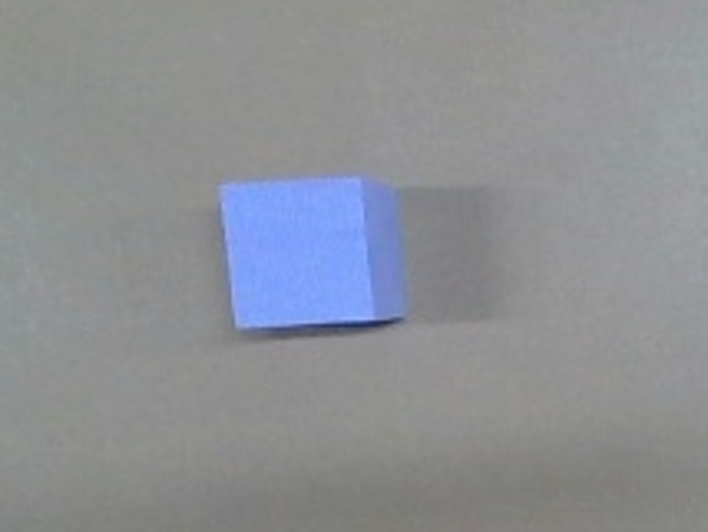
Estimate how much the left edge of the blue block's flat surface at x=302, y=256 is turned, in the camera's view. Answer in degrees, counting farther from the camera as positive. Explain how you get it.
Normal (right, down, forward): x=-0.27, y=-0.02, z=-0.96
Result: 18
